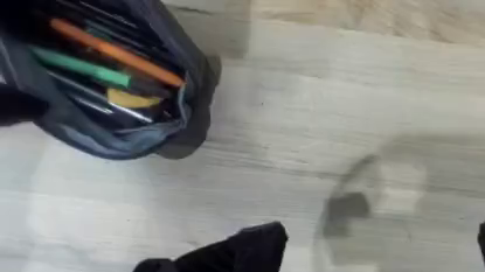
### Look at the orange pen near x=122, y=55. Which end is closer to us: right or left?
the right end

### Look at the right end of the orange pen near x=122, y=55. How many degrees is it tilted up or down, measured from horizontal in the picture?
down by 25°

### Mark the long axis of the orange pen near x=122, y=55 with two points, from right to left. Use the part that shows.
x=183, y=84 and x=50, y=21

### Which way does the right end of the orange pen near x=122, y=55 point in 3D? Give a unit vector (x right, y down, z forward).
[0.87, 0.41, -0.28]

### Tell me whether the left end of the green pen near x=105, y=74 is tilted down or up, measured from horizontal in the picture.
up

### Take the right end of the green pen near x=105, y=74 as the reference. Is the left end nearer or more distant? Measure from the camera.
more distant

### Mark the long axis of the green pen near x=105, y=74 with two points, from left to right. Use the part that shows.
x=30, y=50 and x=169, y=94

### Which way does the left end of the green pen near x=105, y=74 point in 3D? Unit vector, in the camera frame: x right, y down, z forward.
[-0.93, -0.28, 0.25]

